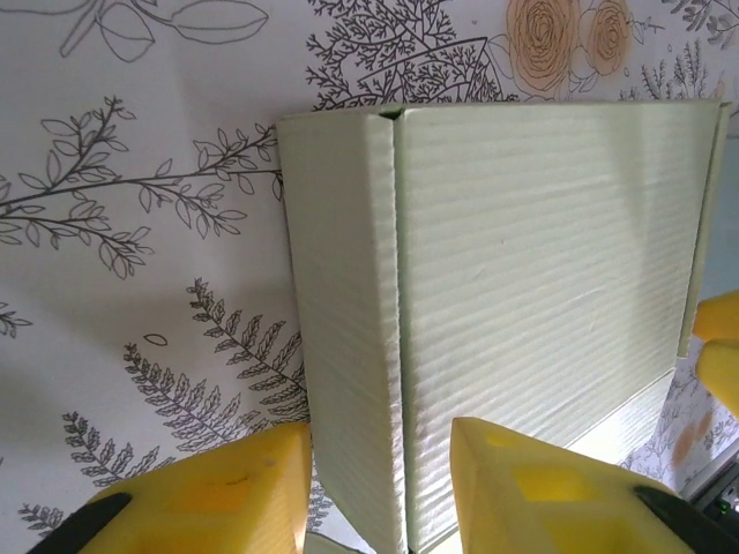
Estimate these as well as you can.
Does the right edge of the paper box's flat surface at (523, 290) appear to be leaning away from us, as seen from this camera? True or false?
True
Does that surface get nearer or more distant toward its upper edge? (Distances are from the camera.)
Nearer
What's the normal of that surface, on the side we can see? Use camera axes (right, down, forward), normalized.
(0.57, 0.22, -0.79)
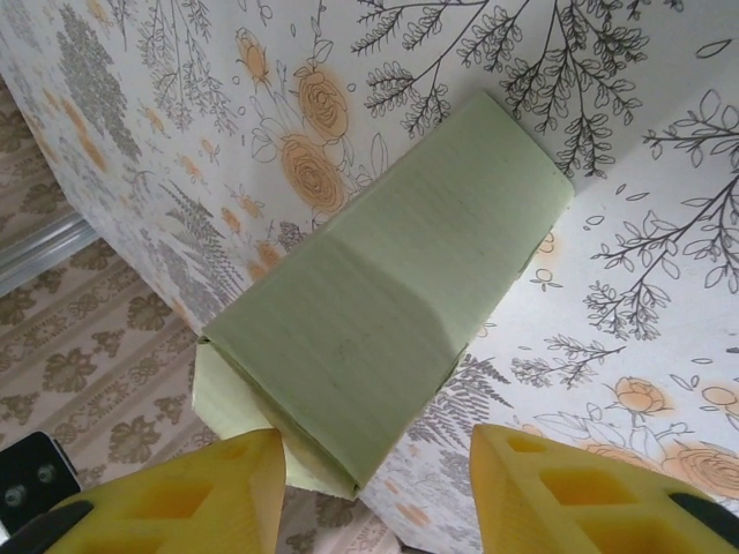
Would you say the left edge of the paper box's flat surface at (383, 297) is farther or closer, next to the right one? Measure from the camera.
Closer
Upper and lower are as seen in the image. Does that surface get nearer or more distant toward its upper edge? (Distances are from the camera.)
More distant
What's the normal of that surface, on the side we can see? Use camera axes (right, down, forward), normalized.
(0.33, -0.31, -0.89)
